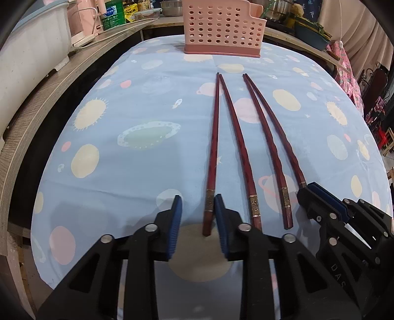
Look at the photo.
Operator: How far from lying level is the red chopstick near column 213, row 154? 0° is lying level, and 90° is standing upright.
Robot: 0 degrees
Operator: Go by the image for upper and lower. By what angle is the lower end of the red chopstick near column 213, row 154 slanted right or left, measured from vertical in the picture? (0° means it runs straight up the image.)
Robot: 4 degrees left
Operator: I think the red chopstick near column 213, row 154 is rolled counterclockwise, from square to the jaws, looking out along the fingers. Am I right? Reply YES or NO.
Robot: NO
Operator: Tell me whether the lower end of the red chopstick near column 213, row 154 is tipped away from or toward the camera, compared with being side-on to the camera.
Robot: toward
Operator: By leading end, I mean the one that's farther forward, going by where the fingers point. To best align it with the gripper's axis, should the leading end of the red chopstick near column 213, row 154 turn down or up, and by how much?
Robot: turn it 46 degrees down
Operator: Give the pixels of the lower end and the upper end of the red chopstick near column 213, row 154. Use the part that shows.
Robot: column 205, row 236 and column 218, row 72
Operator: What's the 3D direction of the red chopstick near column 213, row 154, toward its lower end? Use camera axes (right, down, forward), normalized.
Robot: [-0.12, 0.87, -0.47]
